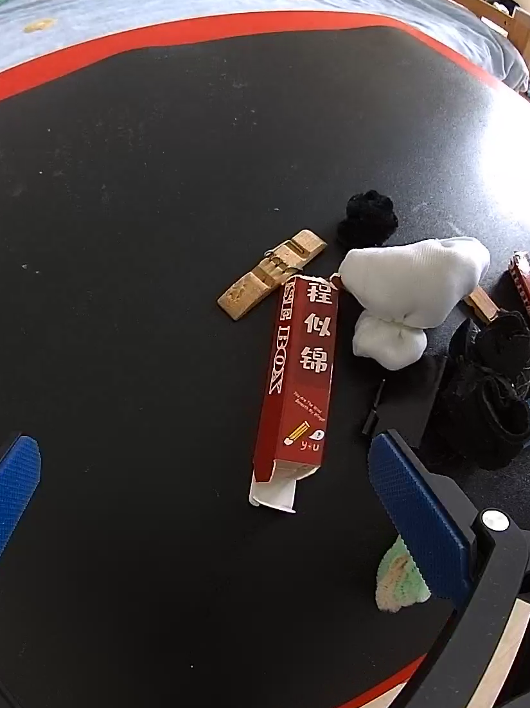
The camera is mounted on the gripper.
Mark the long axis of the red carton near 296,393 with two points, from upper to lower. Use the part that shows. 309,276 and 277,510
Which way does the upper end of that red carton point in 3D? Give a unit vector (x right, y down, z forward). [0.15, -0.90, 0.42]
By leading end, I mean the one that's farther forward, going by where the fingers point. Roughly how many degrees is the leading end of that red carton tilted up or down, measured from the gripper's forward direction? 48 degrees up.
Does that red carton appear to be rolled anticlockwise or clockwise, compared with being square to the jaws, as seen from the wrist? Clockwise.
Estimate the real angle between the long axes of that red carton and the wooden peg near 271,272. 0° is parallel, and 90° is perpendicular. 37 degrees.
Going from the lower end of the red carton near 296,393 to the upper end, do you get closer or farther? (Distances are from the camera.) Farther.
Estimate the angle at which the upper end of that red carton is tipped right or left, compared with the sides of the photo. 8 degrees right.
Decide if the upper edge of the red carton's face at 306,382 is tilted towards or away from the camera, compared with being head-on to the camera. Away from the camera.
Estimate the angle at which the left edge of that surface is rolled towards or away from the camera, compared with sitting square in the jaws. 3 degrees away from the camera.
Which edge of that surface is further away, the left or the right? The right edge.
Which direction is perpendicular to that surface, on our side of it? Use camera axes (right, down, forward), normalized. [0.10, -0.40, -0.91]
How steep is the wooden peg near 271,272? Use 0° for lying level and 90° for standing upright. 5 degrees.
